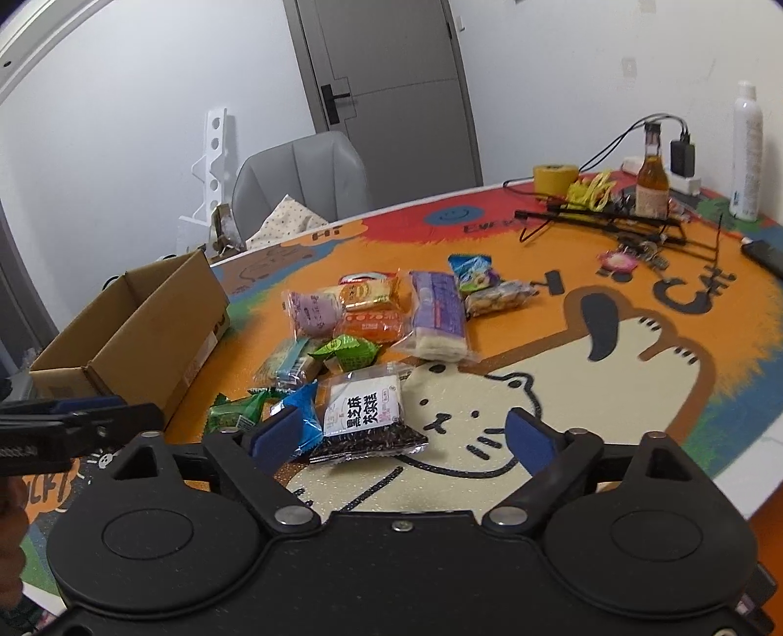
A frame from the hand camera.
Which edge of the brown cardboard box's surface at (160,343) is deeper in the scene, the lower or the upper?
upper
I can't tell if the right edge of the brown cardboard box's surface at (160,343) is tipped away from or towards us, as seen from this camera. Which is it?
away
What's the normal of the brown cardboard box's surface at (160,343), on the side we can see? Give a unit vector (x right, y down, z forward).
[0.95, -0.21, -0.25]
